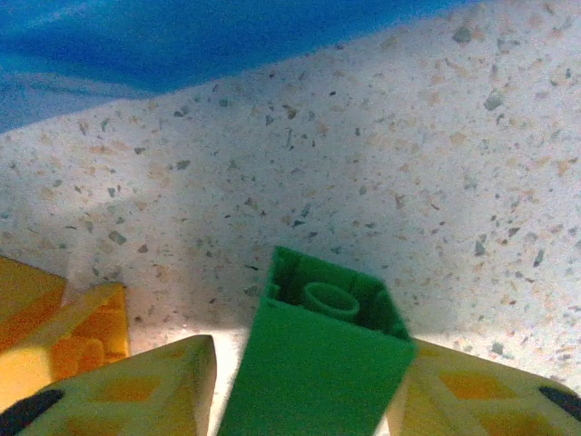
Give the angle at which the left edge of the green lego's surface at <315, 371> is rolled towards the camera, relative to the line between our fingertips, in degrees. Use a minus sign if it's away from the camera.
1

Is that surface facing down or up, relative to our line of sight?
down

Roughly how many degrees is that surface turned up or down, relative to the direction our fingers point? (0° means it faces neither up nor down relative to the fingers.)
12 degrees up

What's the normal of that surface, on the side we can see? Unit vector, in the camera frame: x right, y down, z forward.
x=0.01, y=0.24, z=-0.97

